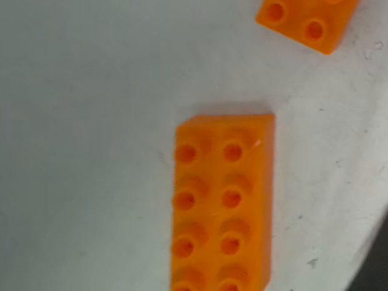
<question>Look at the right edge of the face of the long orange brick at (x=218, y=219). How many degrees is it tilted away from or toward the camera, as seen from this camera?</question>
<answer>toward by 22 deg</answer>
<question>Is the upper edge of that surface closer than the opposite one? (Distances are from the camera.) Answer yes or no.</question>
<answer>yes</answer>
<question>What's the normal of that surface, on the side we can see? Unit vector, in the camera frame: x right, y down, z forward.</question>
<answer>[-0.39, 0.40, -0.83]</answer>
